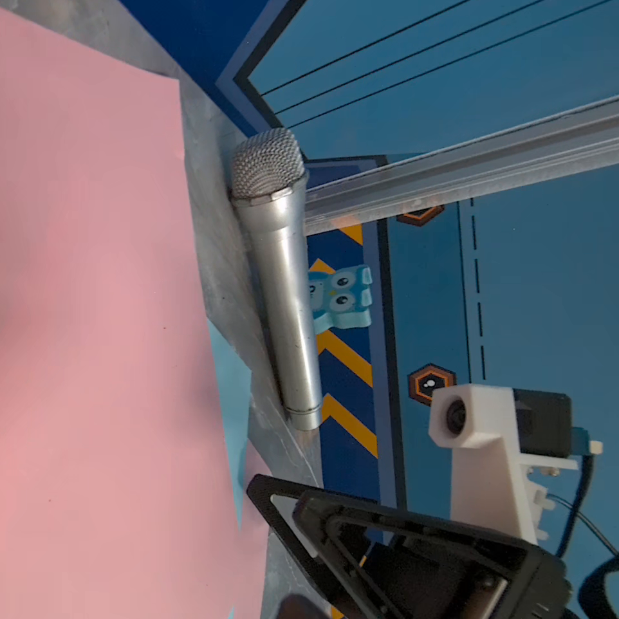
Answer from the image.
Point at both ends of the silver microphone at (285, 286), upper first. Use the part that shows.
(262, 133) and (305, 430)
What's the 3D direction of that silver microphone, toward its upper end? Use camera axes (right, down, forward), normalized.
x=-0.12, y=-0.85, z=-0.51
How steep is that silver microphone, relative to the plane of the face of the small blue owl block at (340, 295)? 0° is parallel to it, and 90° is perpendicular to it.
70 degrees
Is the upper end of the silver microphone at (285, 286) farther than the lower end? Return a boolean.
false
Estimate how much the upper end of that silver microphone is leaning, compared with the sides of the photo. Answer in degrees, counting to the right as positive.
-8
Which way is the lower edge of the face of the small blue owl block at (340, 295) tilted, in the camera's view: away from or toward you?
toward me
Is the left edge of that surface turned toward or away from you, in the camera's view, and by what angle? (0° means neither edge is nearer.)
away from me by 13 degrees
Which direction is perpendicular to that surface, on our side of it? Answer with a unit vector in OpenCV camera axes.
x=-0.22, y=-0.62, z=-0.75
